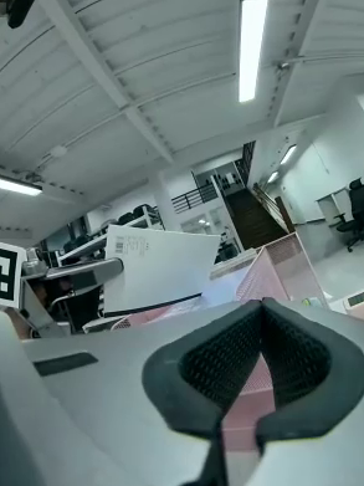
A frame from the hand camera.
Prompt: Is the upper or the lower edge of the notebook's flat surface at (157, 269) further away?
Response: lower

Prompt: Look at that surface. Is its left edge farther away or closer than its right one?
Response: closer

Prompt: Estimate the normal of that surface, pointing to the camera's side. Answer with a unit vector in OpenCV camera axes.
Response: (0.43, 0.13, -0.89)

